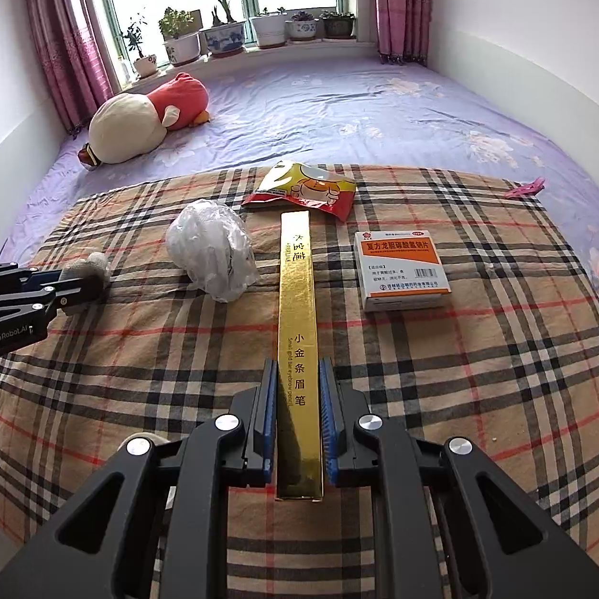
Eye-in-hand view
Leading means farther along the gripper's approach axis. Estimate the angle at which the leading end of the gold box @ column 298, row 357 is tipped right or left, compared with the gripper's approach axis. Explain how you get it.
Ends: upper column 294, row 210; lower column 302, row 501
Axis, lower to upper (right, down, forward): (-0.02, -0.77, 0.64)
Fingers: (0.00, -0.28, 0.96)
Result: Left by 2°.
